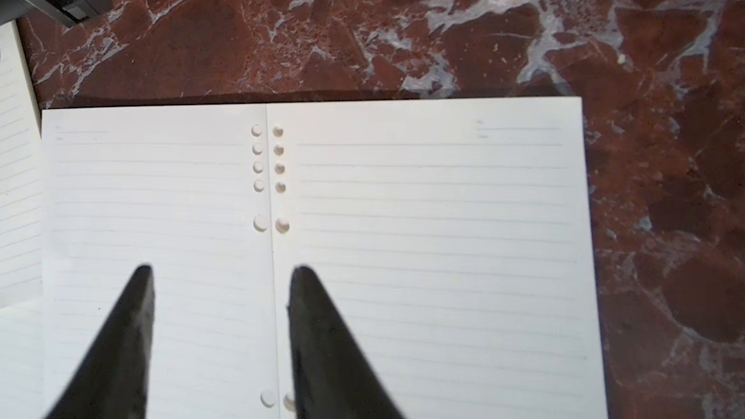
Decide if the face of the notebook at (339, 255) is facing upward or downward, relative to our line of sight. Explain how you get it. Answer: Normal (right, down, forward): [0.02, 0.28, -0.96]
Result: downward
